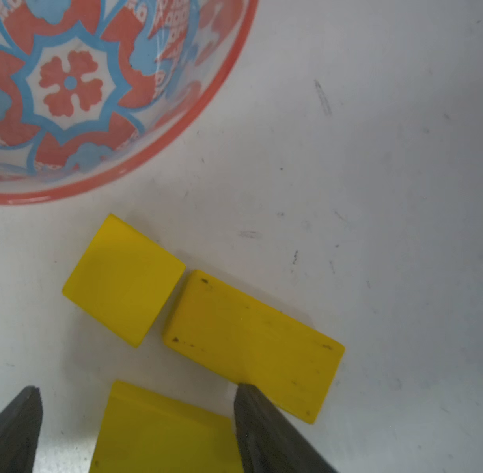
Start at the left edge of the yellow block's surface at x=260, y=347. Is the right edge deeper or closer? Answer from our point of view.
Deeper
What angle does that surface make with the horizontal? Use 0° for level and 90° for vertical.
2 deg
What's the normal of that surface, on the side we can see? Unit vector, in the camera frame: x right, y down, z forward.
[0.38, -0.13, -0.91]
